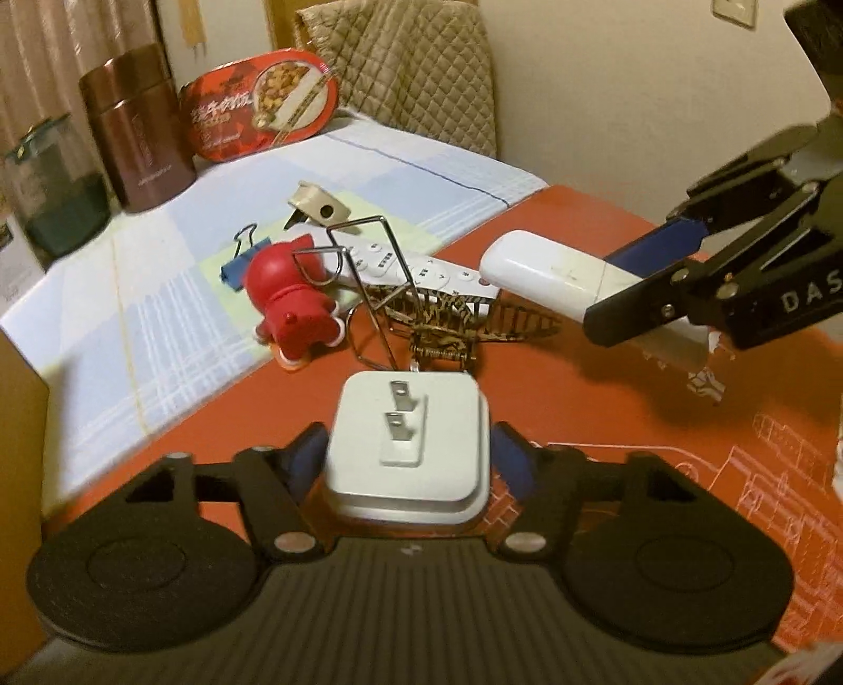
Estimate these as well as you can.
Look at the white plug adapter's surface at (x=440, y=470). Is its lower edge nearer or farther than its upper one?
Nearer
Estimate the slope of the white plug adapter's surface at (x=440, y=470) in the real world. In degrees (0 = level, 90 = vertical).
2 degrees
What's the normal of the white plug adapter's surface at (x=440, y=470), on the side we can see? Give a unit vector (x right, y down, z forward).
(-0.06, -0.69, -0.72)
